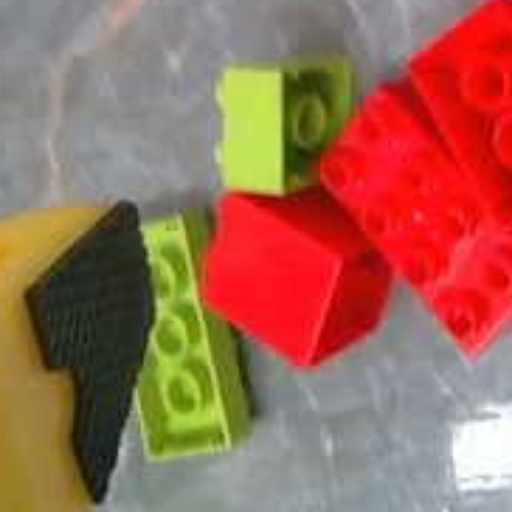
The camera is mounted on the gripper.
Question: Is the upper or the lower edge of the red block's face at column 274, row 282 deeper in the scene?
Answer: Lower.

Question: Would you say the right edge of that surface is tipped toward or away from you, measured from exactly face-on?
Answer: Toward.

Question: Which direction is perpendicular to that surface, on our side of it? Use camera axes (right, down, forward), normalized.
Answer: (-0.64, 0.24, -0.73)

